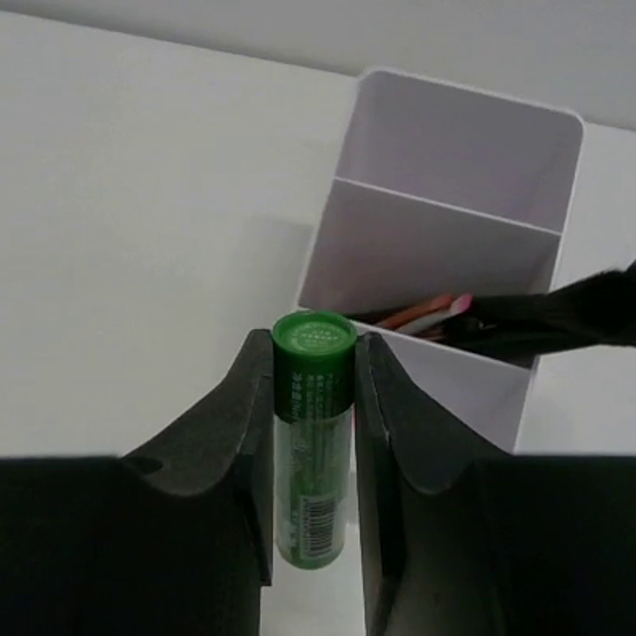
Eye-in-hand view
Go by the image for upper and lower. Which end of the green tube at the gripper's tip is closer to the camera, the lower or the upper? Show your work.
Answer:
Ends: upper [315, 311]; lower [310, 569]
Axis, lower to upper (right, down, forward): x=0.02, y=-0.87, z=-0.50
Result: upper
